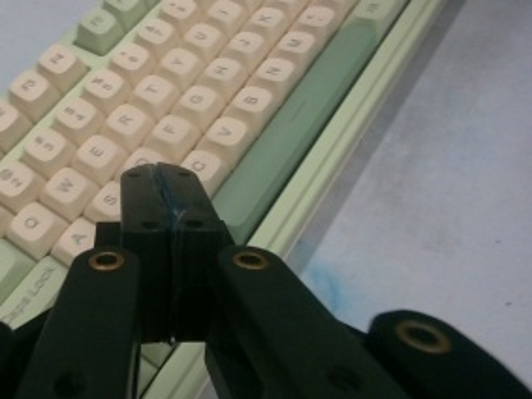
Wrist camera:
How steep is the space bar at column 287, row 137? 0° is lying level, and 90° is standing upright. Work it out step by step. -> Ends: lower column 220, row 229; upper column 368, row 26
Axis, upper to lower (right, down, forward): (-0.48, 0.72, -0.51)
Up: (0.10, -0.54, -0.83)
Result: 1 degree
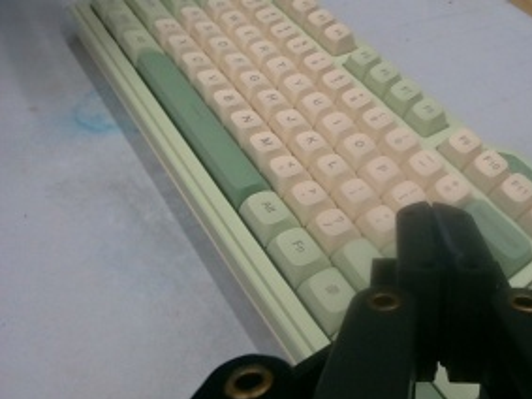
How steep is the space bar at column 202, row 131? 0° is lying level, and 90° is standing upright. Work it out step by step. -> Ends: lower column 253, row 198; upper column 143, row 52
Axis, upper to lower (right, down, forward): (0.47, 0.64, -0.61)
Up: (-0.04, -0.66, -0.75)
Result: 1 degree
